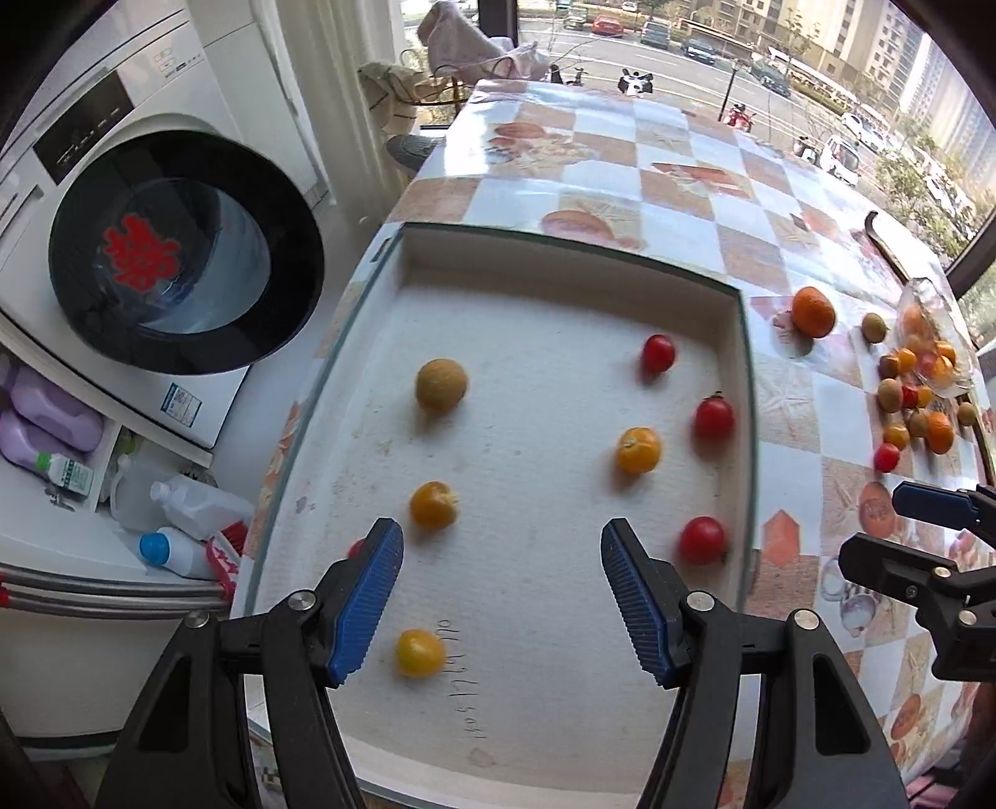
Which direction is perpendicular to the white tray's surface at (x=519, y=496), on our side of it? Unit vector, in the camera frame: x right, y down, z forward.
(-0.03, -0.41, -0.91)
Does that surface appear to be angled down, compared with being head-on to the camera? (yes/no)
no
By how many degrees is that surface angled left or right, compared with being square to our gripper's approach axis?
left by 3 deg
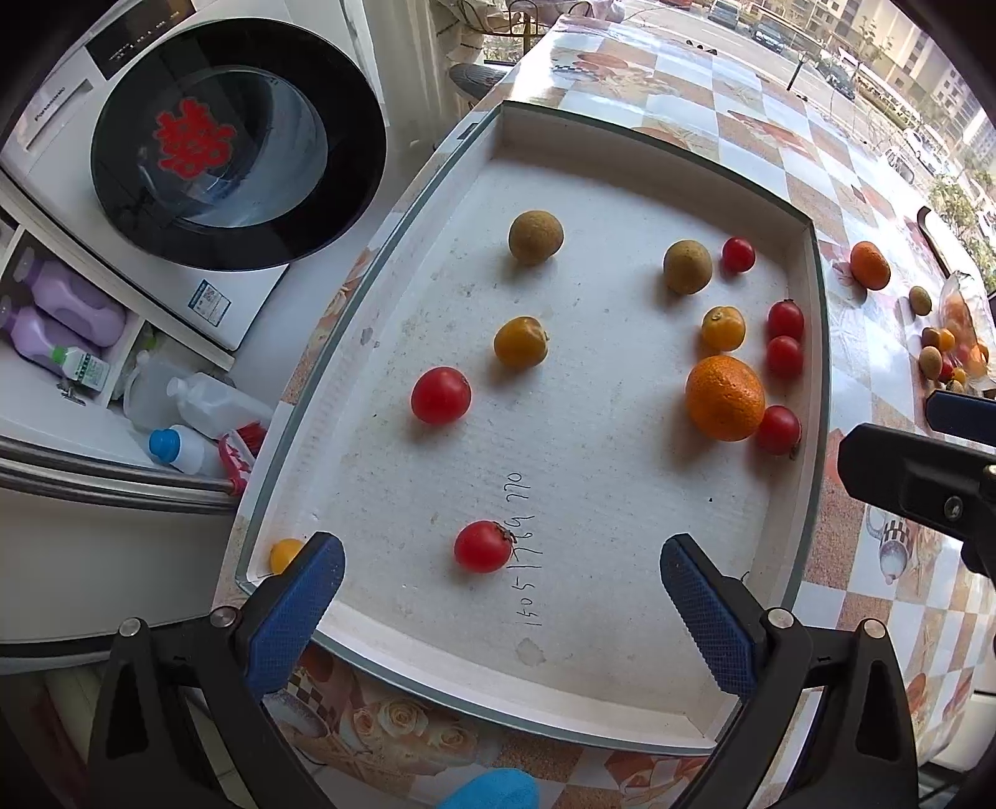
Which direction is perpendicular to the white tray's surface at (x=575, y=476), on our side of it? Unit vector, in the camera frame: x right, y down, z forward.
(-0.03, -0.29, -0.96)
